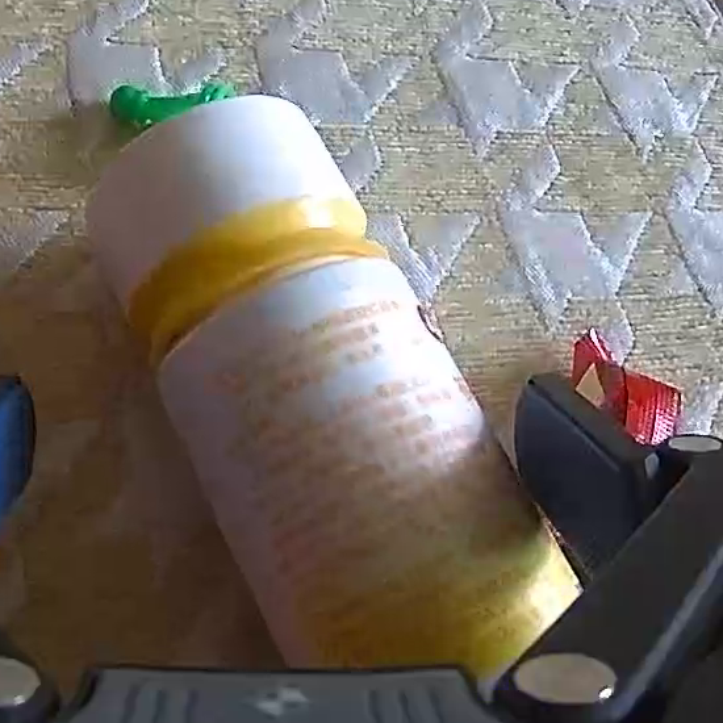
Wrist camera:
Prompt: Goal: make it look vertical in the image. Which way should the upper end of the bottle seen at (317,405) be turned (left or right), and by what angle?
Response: Turn it right by 27 degrees.

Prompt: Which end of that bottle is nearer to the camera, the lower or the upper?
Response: Lower.

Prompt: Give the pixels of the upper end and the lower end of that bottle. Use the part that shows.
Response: (173,114) and (464,689)

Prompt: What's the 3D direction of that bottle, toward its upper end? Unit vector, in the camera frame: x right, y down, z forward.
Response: [-0.45, -0.86, 0.24]

